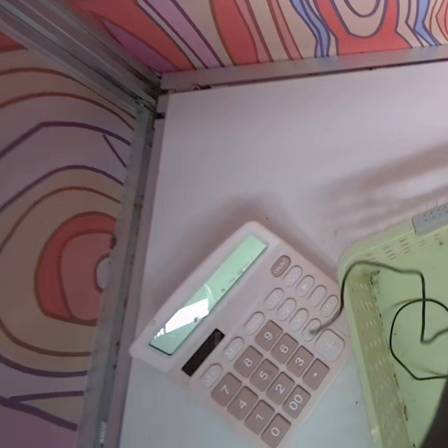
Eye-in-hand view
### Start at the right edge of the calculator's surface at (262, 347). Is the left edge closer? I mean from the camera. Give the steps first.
Normal (right, down, forward): [-0.39, -0.12, -0.91]
Result: no

